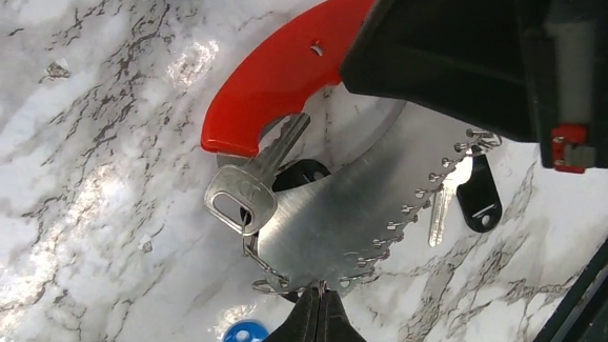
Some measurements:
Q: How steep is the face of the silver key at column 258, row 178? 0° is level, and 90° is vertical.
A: 20°
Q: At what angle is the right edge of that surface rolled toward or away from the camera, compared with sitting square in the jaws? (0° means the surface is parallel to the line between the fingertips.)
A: 13° away
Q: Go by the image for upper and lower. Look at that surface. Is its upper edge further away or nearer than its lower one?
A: further away
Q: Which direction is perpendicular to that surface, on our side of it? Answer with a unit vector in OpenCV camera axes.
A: x=0.14, y=-0.29, z=-0.95
